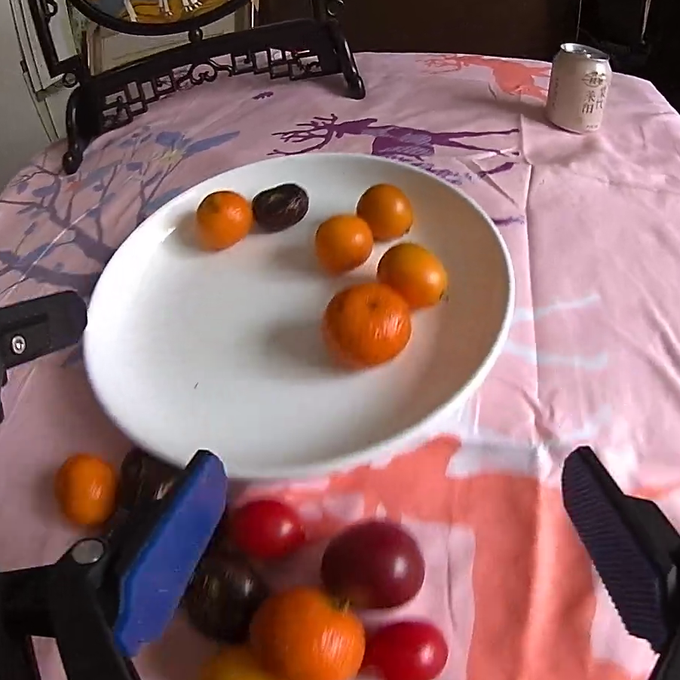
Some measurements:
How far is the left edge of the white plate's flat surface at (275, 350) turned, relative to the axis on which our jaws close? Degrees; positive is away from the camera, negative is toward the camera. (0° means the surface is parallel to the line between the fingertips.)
1
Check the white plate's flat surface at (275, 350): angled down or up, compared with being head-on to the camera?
Up
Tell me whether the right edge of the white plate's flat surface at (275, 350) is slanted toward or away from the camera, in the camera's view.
Toward
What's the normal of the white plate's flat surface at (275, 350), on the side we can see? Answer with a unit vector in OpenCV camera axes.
(-0.12, -0.62, -0.77)
